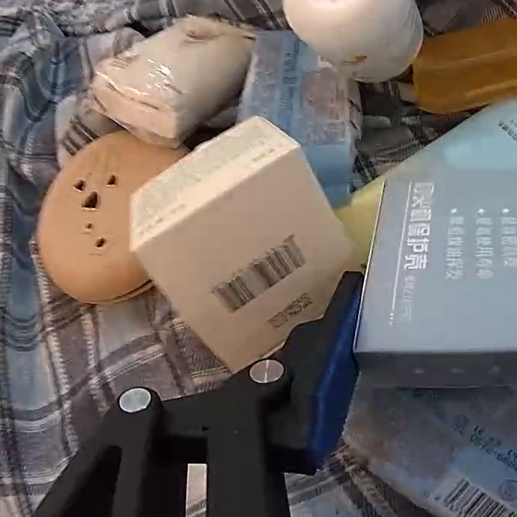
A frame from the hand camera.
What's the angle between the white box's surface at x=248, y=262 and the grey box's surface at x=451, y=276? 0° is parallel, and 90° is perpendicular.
72 degrees
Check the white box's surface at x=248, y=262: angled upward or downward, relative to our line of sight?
down
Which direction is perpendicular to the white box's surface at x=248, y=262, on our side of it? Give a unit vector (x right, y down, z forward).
[0.23, 0.41, -0.88]
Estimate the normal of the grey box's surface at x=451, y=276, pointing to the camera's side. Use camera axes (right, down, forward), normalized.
[-0.32, -0.61, -0.72]
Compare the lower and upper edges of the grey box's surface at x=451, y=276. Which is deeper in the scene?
upper
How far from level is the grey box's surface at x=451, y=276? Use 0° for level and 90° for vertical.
12 degrees
